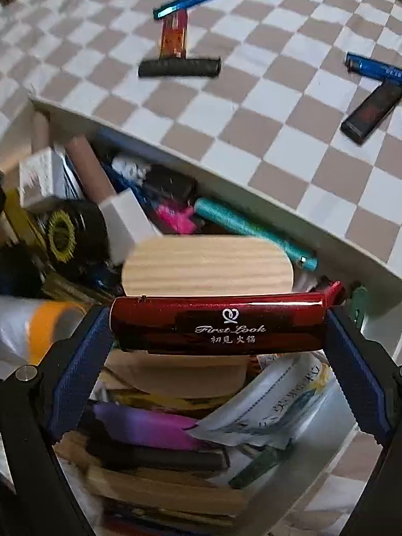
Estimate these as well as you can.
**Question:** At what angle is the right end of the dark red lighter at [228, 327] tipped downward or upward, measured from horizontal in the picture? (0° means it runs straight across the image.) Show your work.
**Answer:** Ends: right [345, 320]; left [110, 323]
Result: upward by 1 degree

